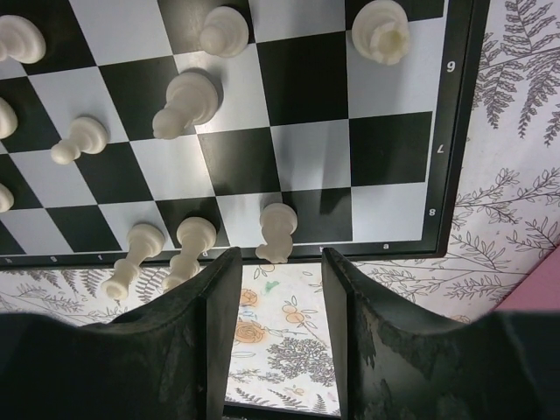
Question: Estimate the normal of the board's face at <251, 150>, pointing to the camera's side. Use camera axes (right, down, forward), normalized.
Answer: (-0.10, 0.58, -0.81)

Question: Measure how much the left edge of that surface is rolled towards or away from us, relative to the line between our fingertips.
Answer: 6° away

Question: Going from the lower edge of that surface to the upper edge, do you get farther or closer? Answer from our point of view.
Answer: closer

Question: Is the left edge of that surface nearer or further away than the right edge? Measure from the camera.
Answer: further away

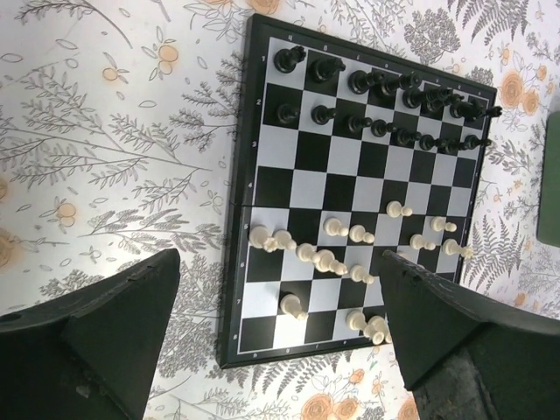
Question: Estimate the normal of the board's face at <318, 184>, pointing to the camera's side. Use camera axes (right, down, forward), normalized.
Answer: (0.41, 0.17, -0.90)

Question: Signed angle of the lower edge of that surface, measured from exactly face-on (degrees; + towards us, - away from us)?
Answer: -7

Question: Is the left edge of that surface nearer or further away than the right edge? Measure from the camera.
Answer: nearer

